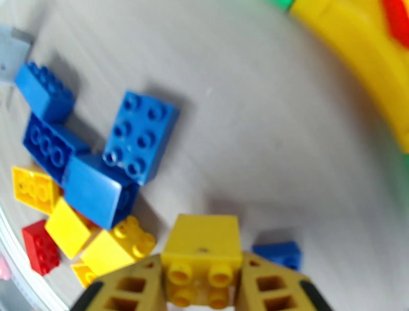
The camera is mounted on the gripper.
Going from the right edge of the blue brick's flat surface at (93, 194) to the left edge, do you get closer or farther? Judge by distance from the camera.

farther

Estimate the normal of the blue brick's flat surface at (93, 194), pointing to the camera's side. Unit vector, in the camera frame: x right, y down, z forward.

x=-0.10, y=0.06, z=-0.99

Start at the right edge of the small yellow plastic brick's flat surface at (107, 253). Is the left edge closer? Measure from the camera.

no

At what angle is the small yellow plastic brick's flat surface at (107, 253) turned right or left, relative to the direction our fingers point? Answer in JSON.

{"direction": "left", "degrees": 6}

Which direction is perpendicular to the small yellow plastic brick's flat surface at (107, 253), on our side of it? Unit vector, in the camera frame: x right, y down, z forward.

x=-0.10, y=0.07, z=-0.99

